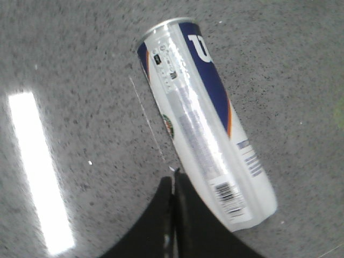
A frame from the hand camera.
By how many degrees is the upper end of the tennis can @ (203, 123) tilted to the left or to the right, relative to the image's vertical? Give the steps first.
Ends: upper (156, 25); lower (253, 225)
Result: 26 degrees to the left.

